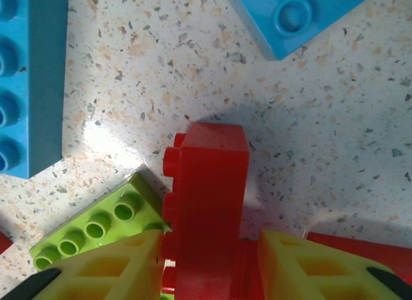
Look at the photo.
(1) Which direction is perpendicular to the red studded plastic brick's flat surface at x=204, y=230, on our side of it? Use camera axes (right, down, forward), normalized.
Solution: x=-0.08, y=0.33, z=-0.94
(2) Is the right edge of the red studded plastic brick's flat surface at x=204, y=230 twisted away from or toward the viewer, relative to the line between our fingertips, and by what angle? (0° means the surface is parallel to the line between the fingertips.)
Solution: Toward the viewer by 4 deg
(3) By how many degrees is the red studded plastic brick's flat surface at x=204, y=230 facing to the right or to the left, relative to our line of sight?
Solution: To the left by 6 deg
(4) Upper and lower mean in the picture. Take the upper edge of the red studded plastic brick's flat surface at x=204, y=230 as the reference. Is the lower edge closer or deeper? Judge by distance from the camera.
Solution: Deeper
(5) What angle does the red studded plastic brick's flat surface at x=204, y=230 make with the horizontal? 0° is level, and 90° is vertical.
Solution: 1 deg
